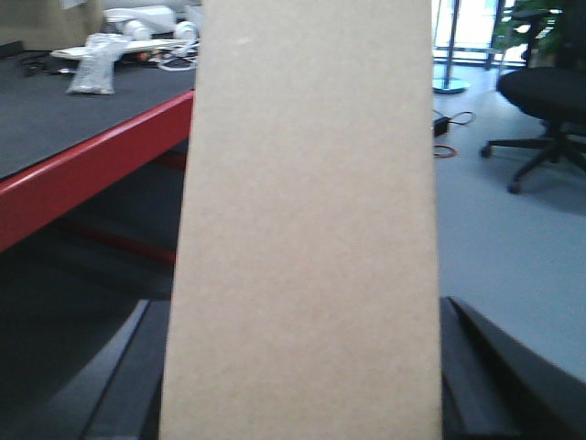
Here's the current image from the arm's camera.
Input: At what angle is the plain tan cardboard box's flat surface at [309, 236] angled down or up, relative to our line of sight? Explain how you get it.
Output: Normal (right, down, forward): x=0.00, y=-0.19, z=-0.98
Result: up by 9°
